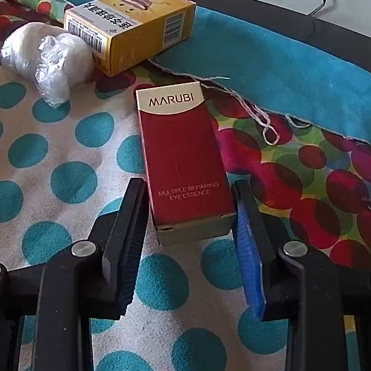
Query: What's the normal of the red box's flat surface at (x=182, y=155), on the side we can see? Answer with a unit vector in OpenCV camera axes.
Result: [-0.01, -0.43, -0.90]
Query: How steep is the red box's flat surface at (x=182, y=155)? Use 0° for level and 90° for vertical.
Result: 9 deg
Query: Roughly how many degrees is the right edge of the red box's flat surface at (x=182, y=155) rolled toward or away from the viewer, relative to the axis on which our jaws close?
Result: 0 deg
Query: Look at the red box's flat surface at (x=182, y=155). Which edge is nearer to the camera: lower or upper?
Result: lower
